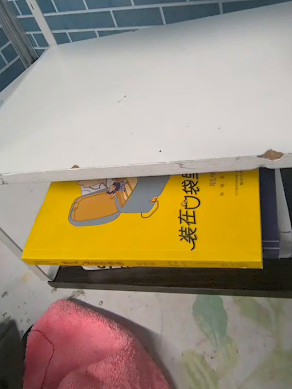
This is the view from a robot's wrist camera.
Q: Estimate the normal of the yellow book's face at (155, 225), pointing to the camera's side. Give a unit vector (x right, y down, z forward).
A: (-0.30, -0.58, -0.76)
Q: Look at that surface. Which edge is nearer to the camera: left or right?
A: right
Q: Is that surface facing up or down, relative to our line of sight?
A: up
